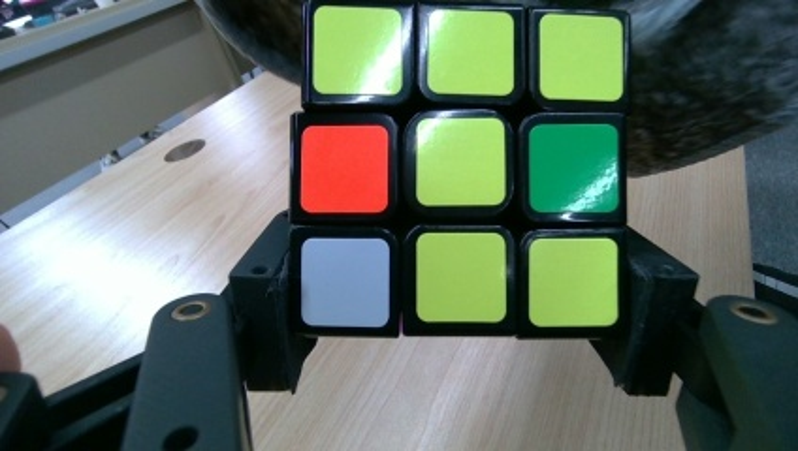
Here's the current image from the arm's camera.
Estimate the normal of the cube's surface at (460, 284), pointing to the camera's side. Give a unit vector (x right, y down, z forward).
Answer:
x=-0.04, y=0.01, z=-1.00
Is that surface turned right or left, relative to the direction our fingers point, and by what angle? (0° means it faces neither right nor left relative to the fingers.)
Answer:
Left by 2 degrees
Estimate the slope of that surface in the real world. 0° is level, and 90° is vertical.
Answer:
52 degrees
